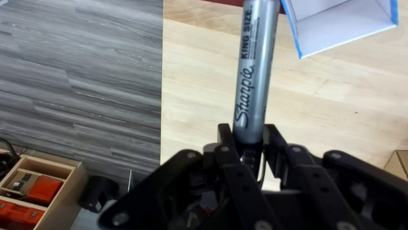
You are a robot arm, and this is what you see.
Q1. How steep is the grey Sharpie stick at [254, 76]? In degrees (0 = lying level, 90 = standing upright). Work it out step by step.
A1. Ends: lower [247, 144]; upper [262, 0]
Axis, upper to lower (right, down, forward): (-0.04, 0.95, 0.31)
Up: (-0.21, 0.69, -0.69)
Result: 27°

